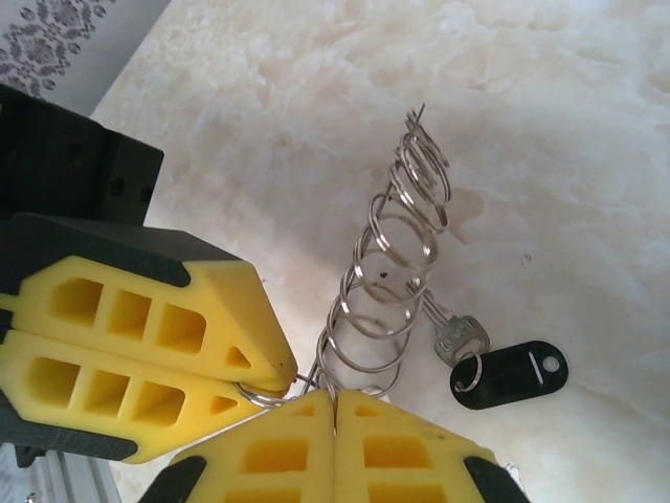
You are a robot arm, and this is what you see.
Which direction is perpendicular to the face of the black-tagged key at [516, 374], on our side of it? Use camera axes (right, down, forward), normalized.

[-0.44, -0.36, -0.82]

